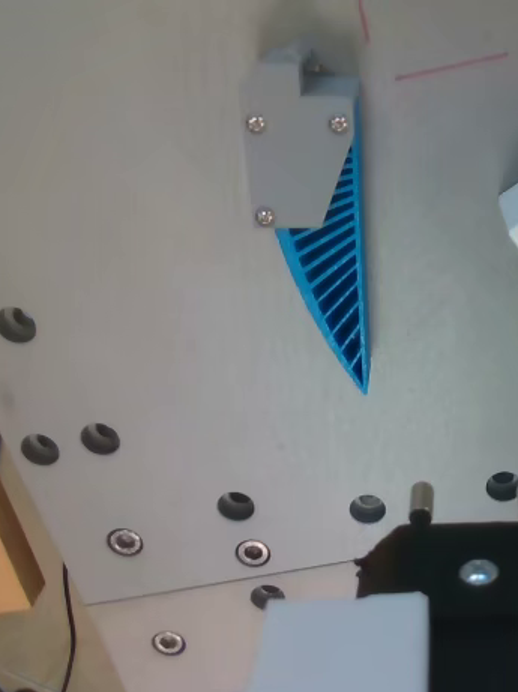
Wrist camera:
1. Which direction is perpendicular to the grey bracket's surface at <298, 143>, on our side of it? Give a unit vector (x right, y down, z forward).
[-0.13, 0.43, -0.89]
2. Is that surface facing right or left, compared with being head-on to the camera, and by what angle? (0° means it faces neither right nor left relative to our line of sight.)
left by 6°
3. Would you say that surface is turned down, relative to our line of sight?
yes
